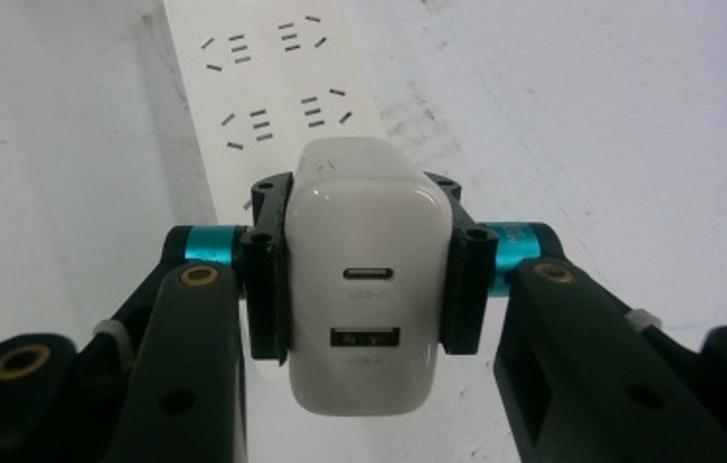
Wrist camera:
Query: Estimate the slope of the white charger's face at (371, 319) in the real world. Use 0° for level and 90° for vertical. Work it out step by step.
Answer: Normal (right, down, forward): (0.10, 0.33, -0.94)
Up: (0.14, -0.20, -0.97)
Result: 31 degrees
